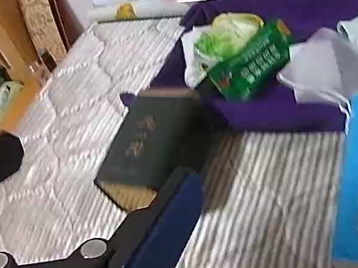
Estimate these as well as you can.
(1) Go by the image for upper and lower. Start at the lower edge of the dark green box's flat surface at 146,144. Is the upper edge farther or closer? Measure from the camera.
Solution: Farther.
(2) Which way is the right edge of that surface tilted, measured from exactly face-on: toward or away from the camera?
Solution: Toward.
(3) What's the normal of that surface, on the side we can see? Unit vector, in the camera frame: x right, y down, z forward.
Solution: [-0.38, -0.61, -0.69]
